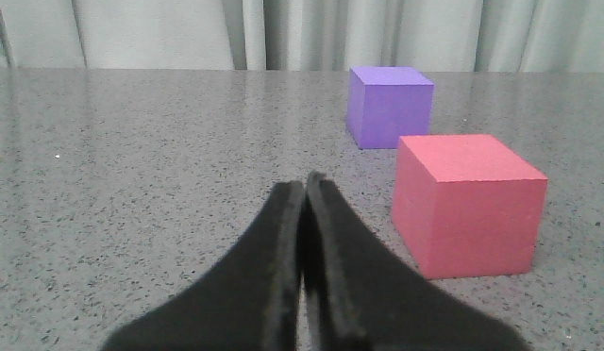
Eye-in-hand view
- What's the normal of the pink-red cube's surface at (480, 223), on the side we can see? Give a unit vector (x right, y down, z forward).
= (0.12, 0.47, -0.88)
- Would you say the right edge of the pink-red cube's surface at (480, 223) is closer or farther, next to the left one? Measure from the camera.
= Farther
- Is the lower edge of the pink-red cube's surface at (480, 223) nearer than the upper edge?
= No
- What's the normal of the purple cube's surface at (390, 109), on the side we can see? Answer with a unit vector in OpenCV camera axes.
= (0.10, 0.47, -0.88)
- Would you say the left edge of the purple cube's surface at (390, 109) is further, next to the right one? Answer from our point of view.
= No
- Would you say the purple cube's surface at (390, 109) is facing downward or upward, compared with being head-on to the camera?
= Down
